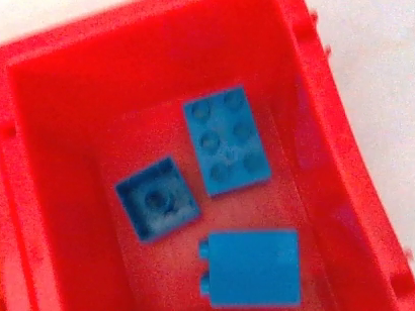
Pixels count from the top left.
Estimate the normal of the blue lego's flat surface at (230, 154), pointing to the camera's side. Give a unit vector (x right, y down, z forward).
[-0.08, -0.17, -0.98]
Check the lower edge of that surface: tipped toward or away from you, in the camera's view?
toward me
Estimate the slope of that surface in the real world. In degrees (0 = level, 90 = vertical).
4°
